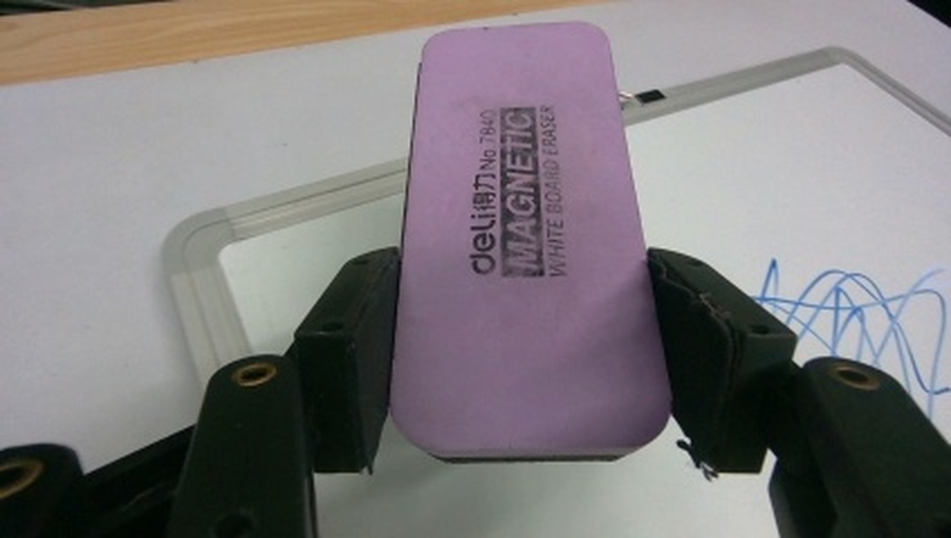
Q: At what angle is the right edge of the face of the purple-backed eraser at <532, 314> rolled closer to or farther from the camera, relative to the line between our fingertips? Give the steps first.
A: Normal (right, down, forward): (0.04, -0.36, -0.93)
Line between the fingertips: (1.00, 0.00, 0.00)
Result: 2 degrees farther
